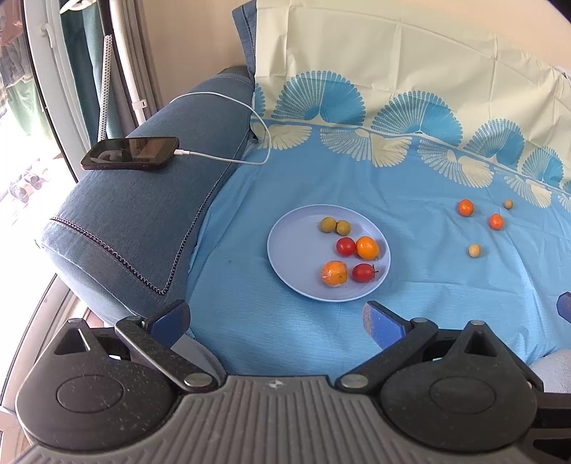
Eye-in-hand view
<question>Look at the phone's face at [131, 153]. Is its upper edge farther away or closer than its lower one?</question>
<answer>farther away</answer>
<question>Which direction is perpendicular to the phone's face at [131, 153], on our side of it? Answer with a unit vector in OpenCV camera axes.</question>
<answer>x=0.14, y=-0.63, z=-0.76</answer>
